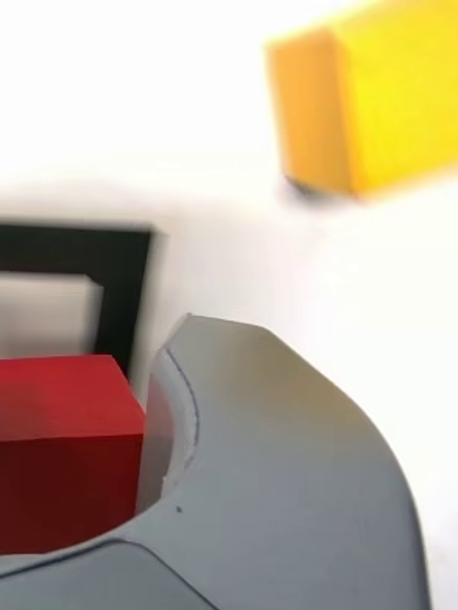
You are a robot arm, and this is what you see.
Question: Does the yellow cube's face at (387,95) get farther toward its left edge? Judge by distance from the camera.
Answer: no

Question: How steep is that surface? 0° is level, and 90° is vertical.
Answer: 3°

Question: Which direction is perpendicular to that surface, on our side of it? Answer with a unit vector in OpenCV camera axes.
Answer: [0.29, 0.31, -0.90]

